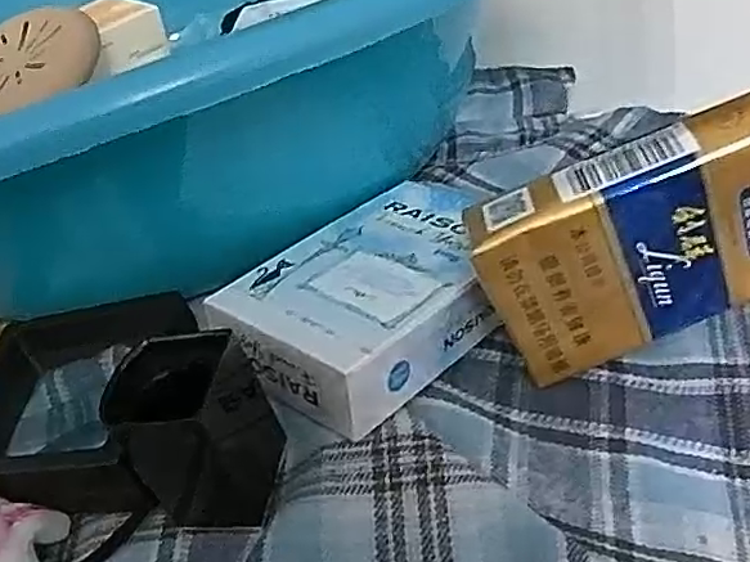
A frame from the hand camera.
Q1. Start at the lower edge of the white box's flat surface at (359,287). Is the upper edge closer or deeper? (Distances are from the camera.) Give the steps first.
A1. Normal (right, down, forward): [-0.09, -0.84, -0.54]
Result: deeper

